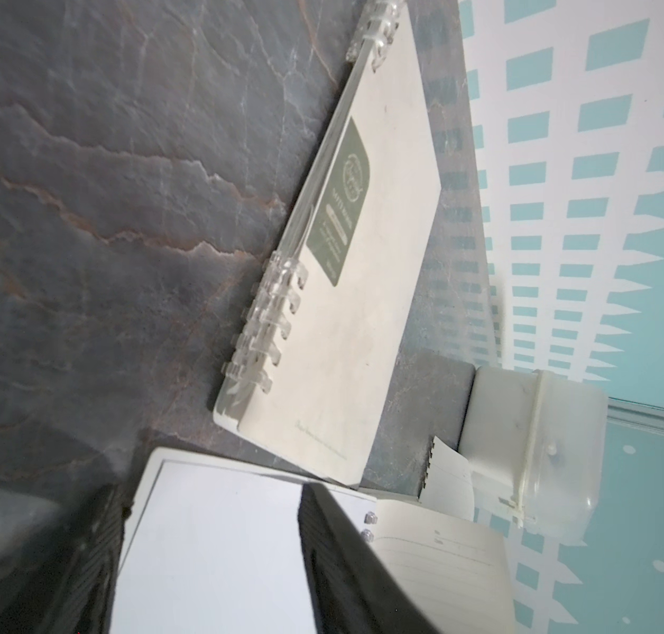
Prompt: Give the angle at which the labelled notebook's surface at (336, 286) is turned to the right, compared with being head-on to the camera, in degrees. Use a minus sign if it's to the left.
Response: 67

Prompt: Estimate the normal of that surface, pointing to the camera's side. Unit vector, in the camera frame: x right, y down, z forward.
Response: x=0.91, y=0.13, z=-0.39

